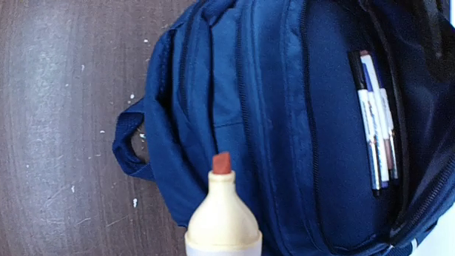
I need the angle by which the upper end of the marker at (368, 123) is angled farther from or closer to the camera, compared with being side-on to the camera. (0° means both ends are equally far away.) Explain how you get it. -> Ends: upper (353, 52); lower (375, 195)
Axis, lower to upper (right, down, forward): [-0.17, -0.98, 0.09]
Result: 1° farther from the camera.
